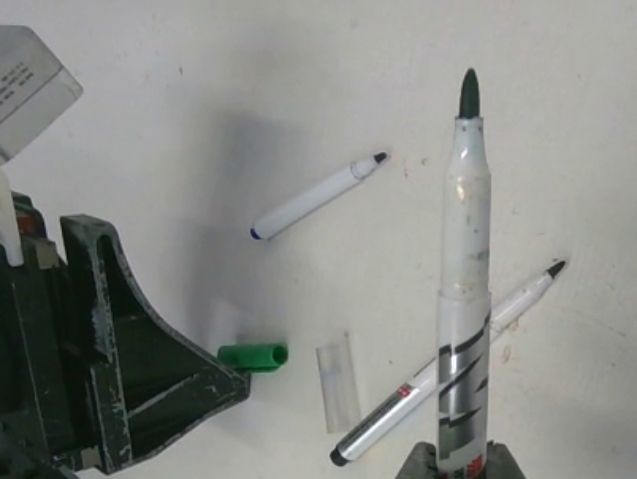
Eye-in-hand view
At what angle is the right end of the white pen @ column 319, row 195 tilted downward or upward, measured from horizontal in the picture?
up by 31 degrees
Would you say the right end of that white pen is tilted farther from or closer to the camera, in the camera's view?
closer
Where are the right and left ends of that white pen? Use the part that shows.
column 387, row 154 and column 252, row 236
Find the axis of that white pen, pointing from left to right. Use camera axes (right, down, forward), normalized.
x=0.69, y=-0.39, z=-0.61
